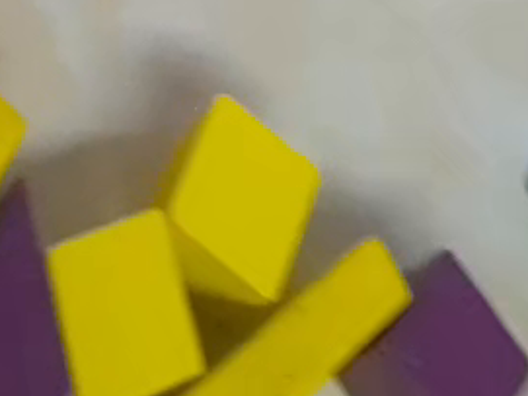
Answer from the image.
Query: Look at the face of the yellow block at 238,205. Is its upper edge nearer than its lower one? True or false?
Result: false
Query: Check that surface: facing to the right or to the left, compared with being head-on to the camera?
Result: right
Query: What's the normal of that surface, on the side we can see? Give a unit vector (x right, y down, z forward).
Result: (0.39, -0.17, -0.91)
